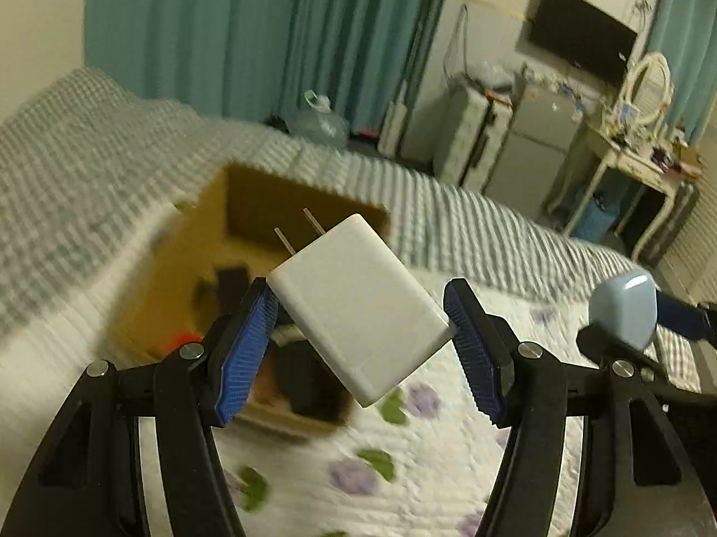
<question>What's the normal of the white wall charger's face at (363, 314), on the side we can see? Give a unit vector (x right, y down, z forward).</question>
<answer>(0.08, -0.18, -0.98)</answer>
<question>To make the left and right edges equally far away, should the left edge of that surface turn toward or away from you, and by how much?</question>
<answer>Turn it 6 degrees away from me.</answer>
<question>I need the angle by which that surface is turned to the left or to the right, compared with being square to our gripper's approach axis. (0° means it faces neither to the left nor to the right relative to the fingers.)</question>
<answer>5 degrees right.</answer>
